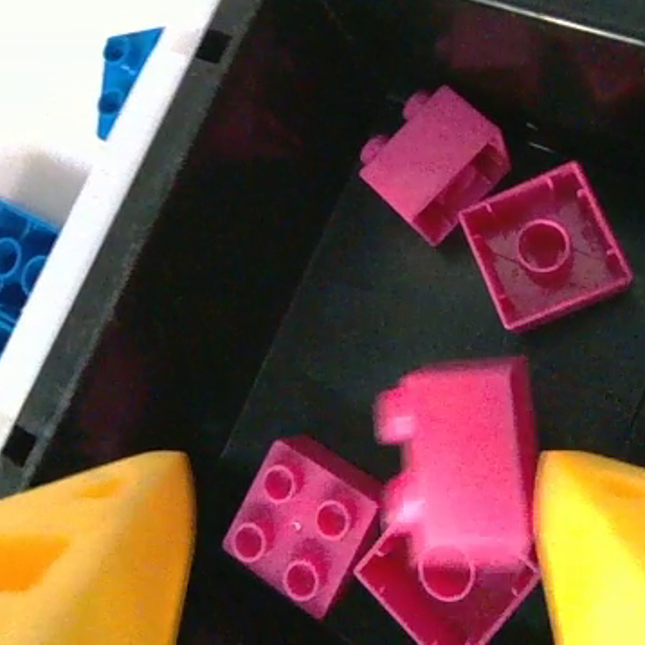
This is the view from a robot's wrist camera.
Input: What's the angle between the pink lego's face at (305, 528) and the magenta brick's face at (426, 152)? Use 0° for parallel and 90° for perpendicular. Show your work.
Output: Normal (right, down, forward): x=-0.32, y=-0.10, z=-0.94
Other normal: x=-0.36, y=-0.08, z=-0.93
Result: 3°
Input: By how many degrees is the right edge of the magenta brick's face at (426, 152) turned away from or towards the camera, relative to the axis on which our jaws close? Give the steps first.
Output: Normal (right, down, forward): x=-0.36, y=-0.08, z=-0.93
Line between the fingertips: x=1.00, y=0.00, z=-0.05
Result: Towards by 18°
